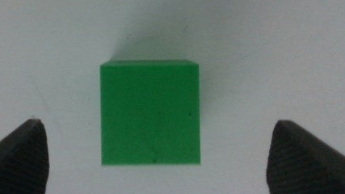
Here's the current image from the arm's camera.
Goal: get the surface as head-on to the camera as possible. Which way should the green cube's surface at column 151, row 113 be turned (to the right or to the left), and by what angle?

Turn it 4° to the left

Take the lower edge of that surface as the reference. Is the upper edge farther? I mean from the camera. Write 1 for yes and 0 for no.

0

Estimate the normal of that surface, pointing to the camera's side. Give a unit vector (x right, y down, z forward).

[0.12, 0.16, -0.98]

